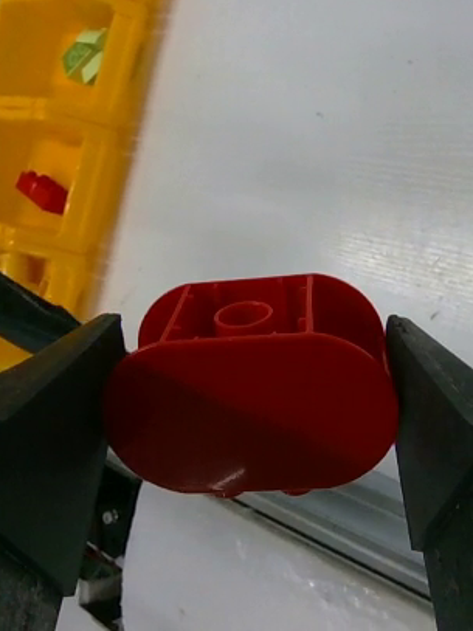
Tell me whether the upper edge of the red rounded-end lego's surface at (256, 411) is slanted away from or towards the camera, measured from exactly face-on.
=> towards the camera
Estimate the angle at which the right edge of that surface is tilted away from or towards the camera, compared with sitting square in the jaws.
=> 4 deg towards the camera
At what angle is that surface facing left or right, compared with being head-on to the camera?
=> 7 deg left
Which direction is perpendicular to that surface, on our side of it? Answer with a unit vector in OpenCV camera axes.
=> [-0.13, 0.33, -0.93]
